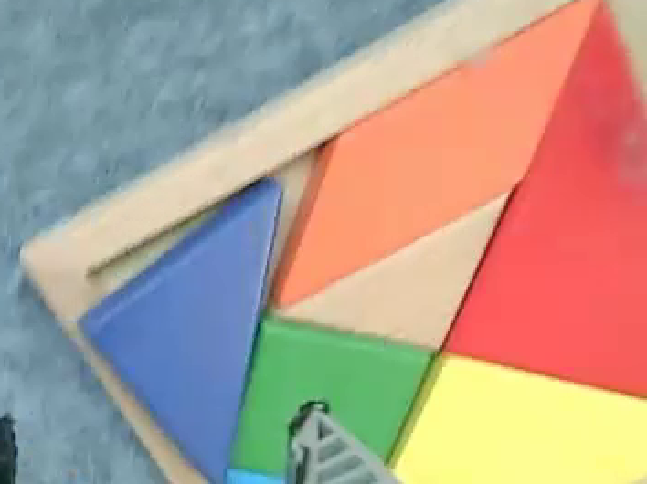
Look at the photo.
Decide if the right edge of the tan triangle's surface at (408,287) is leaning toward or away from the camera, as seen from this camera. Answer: away
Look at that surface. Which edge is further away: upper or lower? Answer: lower
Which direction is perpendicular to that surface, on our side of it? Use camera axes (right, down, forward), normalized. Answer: x=0.25, y=0.30, z=-0.92
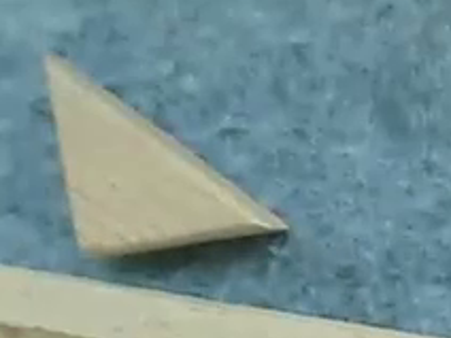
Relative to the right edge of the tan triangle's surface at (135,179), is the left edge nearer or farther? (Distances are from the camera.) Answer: farther
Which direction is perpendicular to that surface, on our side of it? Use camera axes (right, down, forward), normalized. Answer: x=-0.49, y=-0.11, z=-0.87
